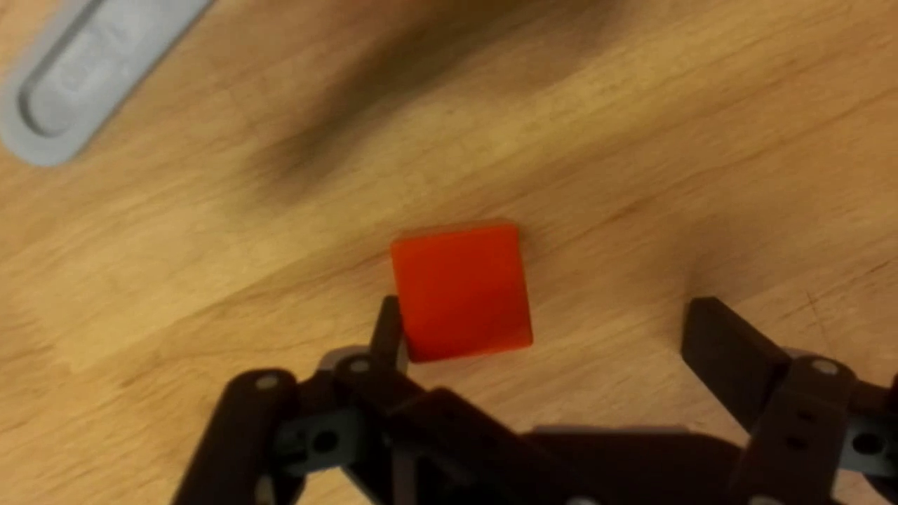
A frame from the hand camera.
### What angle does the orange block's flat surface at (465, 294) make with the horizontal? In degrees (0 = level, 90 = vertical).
2 deg

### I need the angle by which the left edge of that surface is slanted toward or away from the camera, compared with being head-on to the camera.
4 deg toward

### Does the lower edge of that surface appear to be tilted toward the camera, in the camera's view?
no

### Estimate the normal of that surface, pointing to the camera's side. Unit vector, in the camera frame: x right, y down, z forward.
(0.04, 0.13, -0.99)

